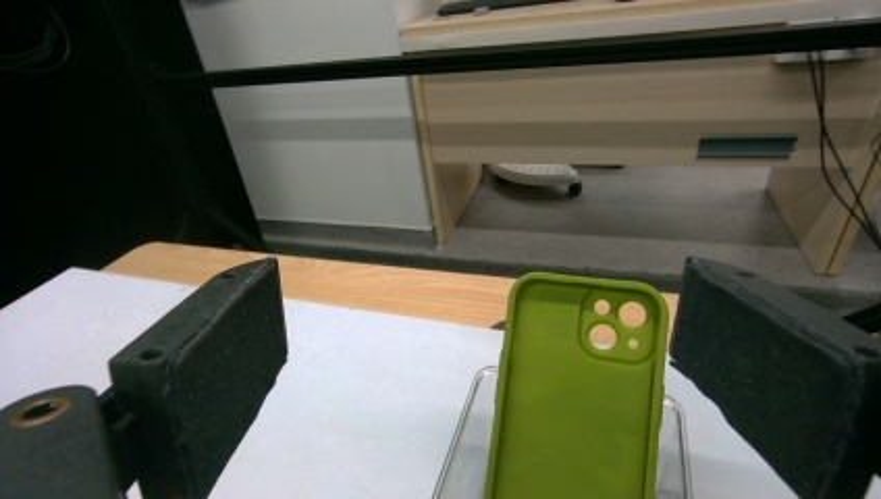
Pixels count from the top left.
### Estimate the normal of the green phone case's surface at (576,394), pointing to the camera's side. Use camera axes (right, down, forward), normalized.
(-0.26, -0.26, -0.93)

